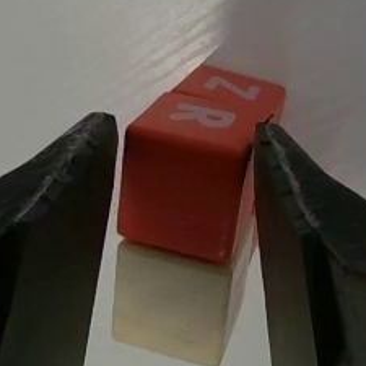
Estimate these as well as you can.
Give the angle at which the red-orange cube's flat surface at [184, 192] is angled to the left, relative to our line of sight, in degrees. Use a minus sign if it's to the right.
13
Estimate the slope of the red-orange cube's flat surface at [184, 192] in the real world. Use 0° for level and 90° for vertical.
5°.
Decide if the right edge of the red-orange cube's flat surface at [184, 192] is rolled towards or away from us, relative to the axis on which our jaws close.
Towards.
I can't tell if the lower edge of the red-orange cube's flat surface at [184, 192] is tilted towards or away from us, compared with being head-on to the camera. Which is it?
Away.
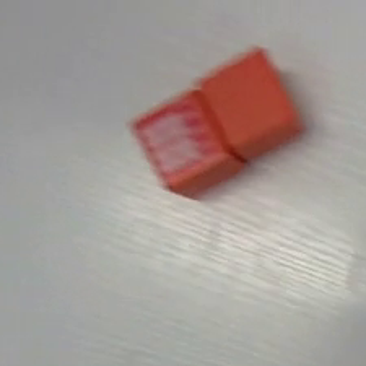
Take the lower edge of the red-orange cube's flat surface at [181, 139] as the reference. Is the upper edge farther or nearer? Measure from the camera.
Farther.
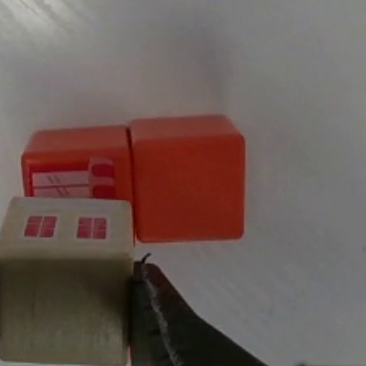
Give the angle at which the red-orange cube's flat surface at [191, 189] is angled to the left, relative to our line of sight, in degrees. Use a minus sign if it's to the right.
-9
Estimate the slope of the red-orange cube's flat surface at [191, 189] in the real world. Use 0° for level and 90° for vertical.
2°.
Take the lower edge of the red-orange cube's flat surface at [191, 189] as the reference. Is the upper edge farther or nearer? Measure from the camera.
Nearer.
